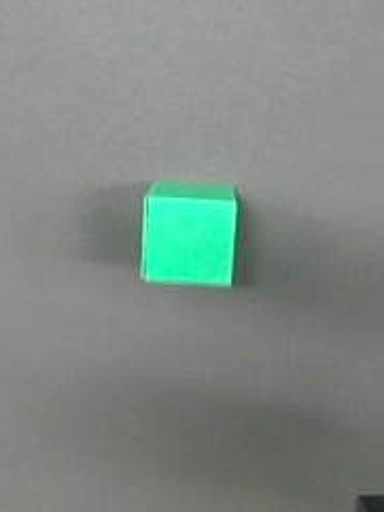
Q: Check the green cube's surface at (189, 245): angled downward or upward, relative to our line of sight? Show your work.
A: Normal (right, down, forward): (-0.02, 0.20, -0.98)
Result: Downward.
